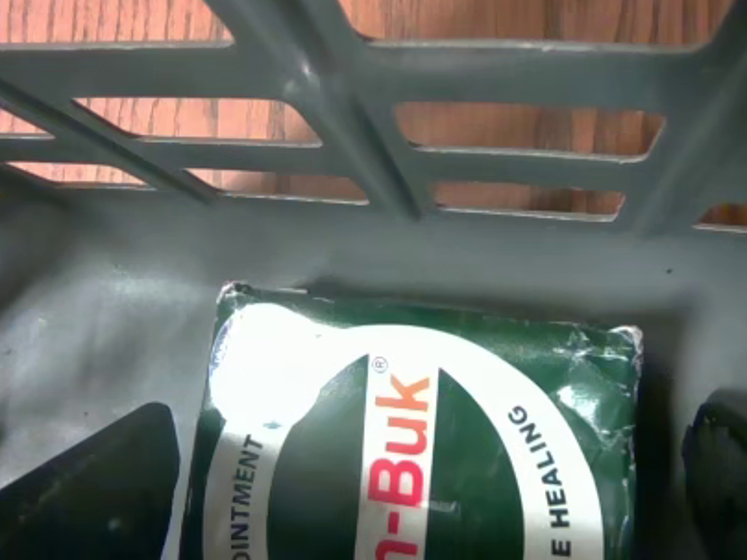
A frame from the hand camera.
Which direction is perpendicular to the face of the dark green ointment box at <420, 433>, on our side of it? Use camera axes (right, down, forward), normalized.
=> x=-0.24, y=-0.04, z=-0.97
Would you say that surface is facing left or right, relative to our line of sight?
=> left
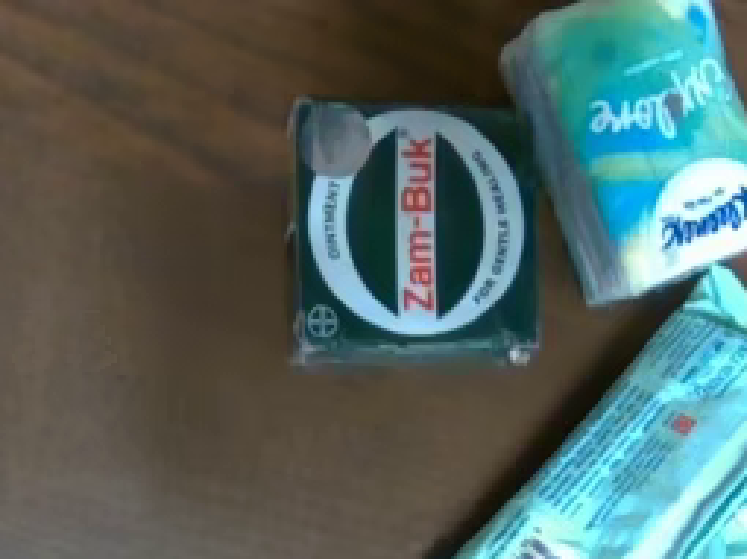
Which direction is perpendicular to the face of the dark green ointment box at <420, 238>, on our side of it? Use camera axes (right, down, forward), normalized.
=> x=0.16, y=-0.20, z=-0.97
